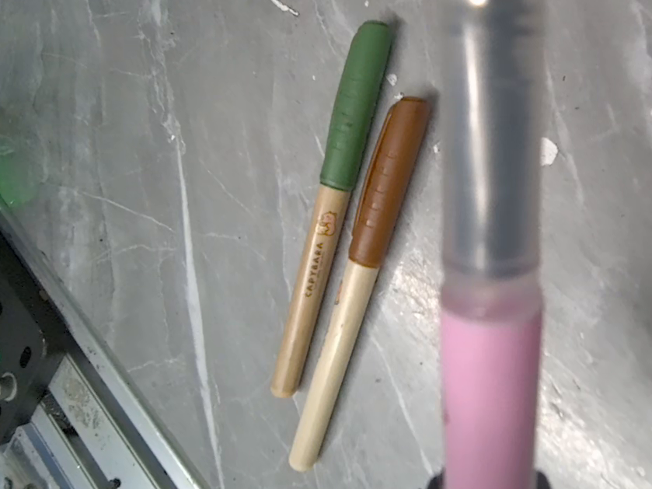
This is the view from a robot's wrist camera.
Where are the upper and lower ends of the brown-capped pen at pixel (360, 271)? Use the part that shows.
(414, 95) and (299, 470)
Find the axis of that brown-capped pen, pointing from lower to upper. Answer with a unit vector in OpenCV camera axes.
(0.27, -0.92, -0.27)
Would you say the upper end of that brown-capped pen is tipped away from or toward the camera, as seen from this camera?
toward
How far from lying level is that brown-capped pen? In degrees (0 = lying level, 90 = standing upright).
1 degree
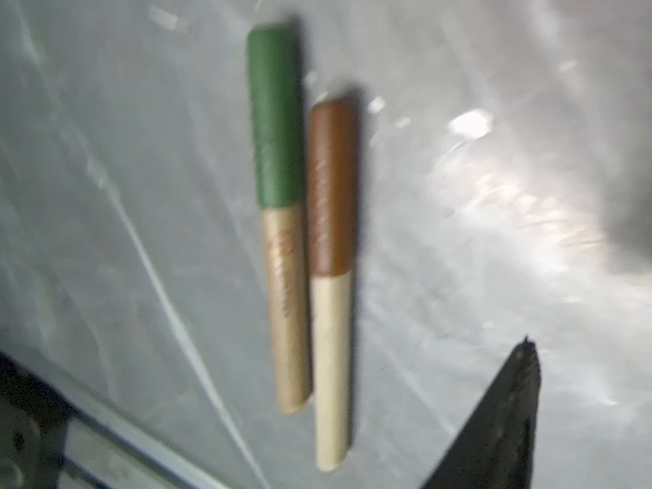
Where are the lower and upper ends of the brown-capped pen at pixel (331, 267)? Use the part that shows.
(330, 470) and (333, 97)
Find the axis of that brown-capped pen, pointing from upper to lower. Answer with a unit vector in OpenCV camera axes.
(0.06, 0.90, 0.44)
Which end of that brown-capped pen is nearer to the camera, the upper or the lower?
upper
